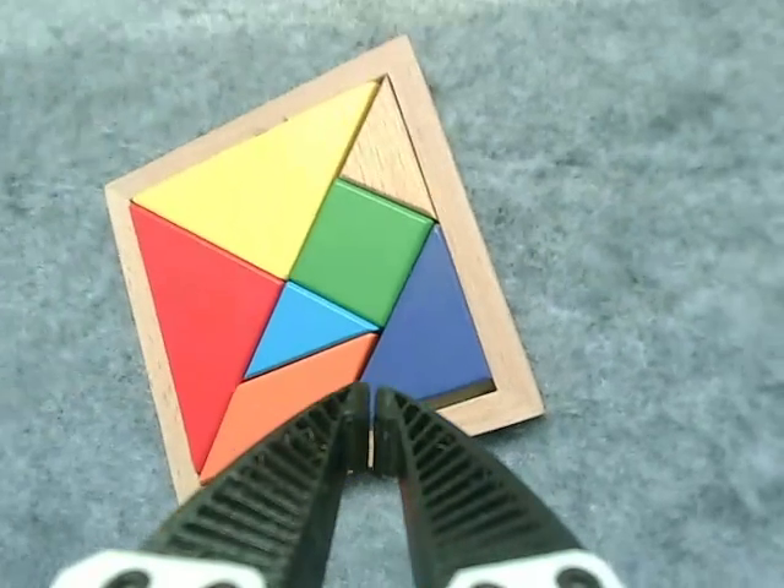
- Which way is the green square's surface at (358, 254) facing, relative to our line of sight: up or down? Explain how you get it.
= Normal (right, down, forward): (-0.29, -0.10, -0.95)
Result: Up.
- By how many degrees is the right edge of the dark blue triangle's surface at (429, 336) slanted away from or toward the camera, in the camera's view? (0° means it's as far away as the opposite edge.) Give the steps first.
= Normal (right, down, forward): (-0.30, -0.11, -0.95)
Result: Toward by 14°.
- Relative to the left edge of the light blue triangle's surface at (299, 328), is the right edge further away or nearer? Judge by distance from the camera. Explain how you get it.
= Normal (right, down, forward): (-0.31, -0.08, -0.95)
Result: Nearer.
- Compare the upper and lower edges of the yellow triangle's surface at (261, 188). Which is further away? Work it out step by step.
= Normal (right, down, forward): (-0.29, -0.10, -0.95)
Result: Upper.
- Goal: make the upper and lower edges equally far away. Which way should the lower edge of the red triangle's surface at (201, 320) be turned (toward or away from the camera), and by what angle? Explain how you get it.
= Normal (right, down, forward): (-0.31, -0.09, -0.95)
Result: Turn it away from the camera by 3°.
